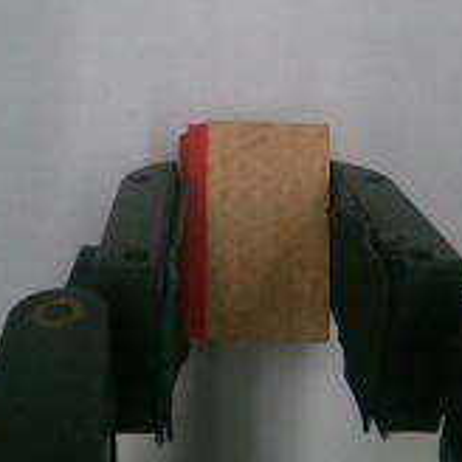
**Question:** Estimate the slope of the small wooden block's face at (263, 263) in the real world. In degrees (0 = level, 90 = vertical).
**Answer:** 11°

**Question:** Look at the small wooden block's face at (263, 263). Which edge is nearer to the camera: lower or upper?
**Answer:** the upper edge

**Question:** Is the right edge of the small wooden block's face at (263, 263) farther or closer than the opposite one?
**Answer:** farther

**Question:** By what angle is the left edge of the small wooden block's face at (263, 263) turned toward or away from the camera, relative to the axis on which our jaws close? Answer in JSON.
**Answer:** {"direction": "toward", "degrees": 3}

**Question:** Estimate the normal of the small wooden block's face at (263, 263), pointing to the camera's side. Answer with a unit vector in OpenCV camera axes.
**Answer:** (0.11, 0.22, -0.97)

